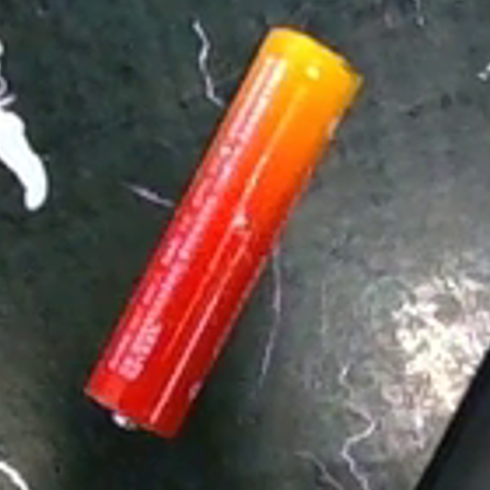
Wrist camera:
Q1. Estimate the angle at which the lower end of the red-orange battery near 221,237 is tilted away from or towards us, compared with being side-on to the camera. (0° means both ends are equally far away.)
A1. Towards by 3°

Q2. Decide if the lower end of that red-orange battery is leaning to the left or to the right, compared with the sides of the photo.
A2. Left

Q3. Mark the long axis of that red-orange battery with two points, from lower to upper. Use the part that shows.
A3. 126,421 and 321,44

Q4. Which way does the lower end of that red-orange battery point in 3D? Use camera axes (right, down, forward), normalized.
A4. [-0.48, 0.88, -0.06]

